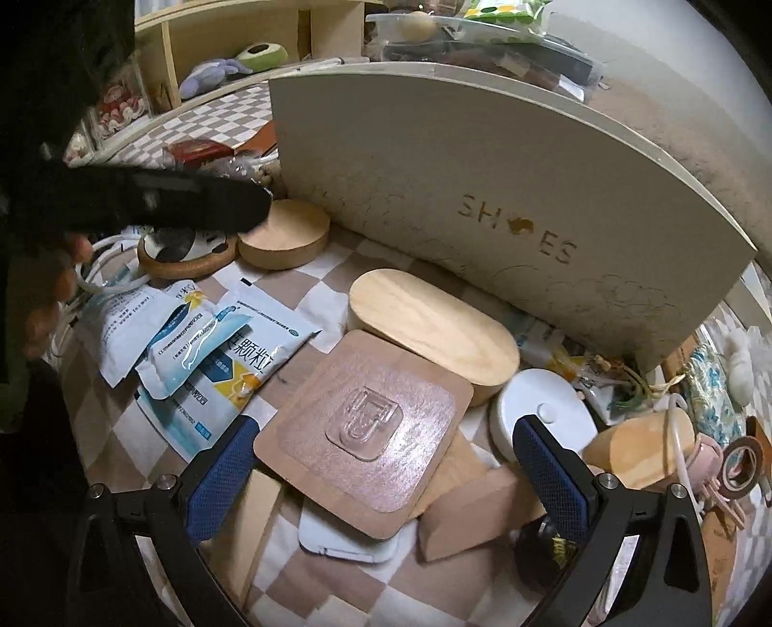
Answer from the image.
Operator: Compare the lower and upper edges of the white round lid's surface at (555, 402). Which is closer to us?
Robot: The lower edge.
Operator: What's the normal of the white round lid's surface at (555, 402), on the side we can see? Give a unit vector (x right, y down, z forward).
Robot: [0.03, -0.61, -0.79]
